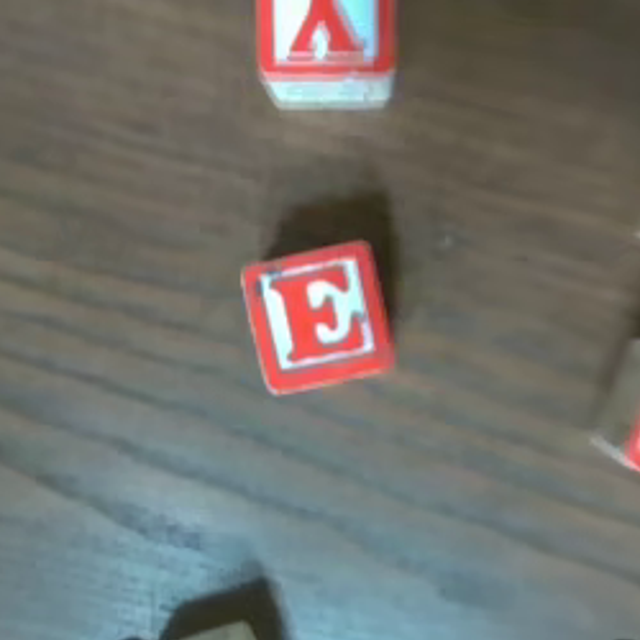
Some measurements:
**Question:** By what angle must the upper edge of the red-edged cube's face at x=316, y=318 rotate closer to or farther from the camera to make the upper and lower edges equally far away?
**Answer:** Turn it 3 degrees farther from the camera

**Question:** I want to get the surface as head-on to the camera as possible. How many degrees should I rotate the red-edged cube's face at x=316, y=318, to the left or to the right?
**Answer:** Turn it 5 degrees right

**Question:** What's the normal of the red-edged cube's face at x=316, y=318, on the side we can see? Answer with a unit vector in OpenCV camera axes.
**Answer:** [-0.09, 0.05, -0.99]

